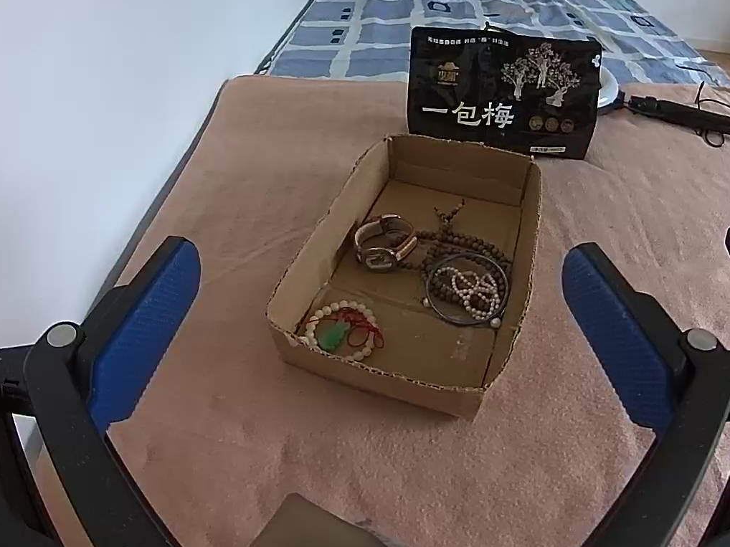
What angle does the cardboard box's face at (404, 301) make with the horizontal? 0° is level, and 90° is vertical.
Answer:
2 deg.
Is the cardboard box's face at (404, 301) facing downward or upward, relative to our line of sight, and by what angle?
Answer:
Upward by 35 deg.
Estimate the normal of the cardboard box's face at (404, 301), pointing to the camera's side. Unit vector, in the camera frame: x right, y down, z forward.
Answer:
(-0.05, -0.63, -0.78)
